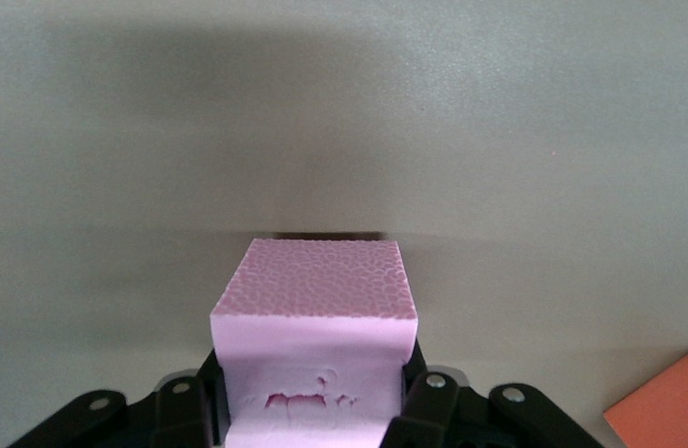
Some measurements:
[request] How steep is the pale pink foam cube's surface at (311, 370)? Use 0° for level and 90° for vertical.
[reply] 3°
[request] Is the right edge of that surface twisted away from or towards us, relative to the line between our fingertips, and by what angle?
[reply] 0°
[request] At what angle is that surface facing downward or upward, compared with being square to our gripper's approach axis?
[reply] 8° down
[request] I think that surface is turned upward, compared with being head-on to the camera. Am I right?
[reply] no
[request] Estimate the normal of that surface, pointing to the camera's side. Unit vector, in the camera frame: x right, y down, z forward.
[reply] x=0.00, y=0.33, z=-0.94
